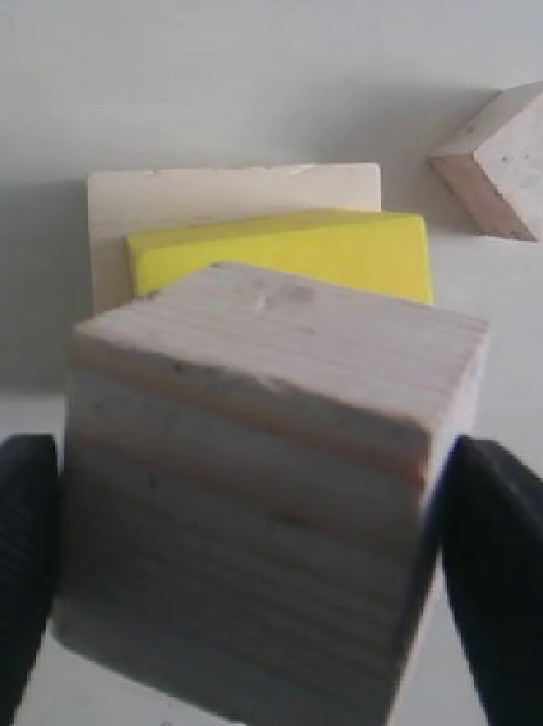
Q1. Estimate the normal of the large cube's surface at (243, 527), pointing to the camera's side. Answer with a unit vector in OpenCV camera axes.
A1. (-0.31, 0.30, -0.90)

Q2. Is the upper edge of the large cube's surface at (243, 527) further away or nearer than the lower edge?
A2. Nearer

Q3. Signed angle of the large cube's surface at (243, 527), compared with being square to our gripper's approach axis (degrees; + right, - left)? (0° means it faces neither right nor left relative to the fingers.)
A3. -20

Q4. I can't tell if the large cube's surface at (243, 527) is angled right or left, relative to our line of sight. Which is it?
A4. Left

